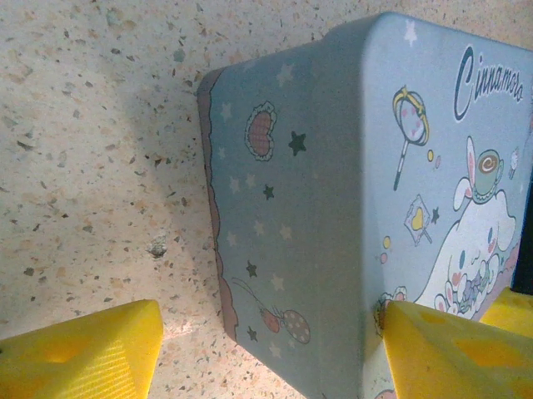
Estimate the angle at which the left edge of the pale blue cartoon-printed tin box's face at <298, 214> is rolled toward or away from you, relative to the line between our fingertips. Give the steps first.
Normal (right, down, forward): [-0.77, 0.21, -0.60]
Line between the fingertips: [1.00, 0.00, -0.02]
Result: Away from me by 49°
